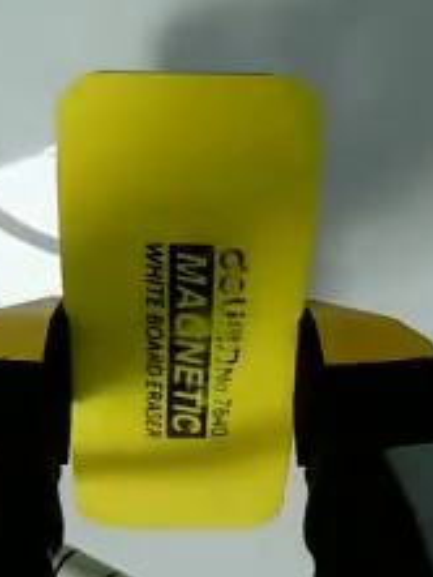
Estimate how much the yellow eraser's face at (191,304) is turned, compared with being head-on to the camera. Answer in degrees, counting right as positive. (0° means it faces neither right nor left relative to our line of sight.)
2
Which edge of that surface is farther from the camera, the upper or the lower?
Lower.
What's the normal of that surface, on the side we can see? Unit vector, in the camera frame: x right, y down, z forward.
[0.07, 0.34, -0.94]
